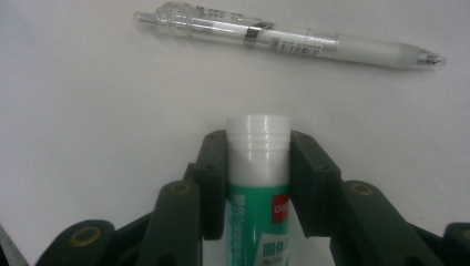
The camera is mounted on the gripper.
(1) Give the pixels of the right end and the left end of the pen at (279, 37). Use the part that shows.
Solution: (444, 63) and (134, 14)
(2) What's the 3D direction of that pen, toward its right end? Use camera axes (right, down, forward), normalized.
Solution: x=0.99, y=0.15, z=0.01
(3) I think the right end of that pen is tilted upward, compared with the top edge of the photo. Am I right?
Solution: no
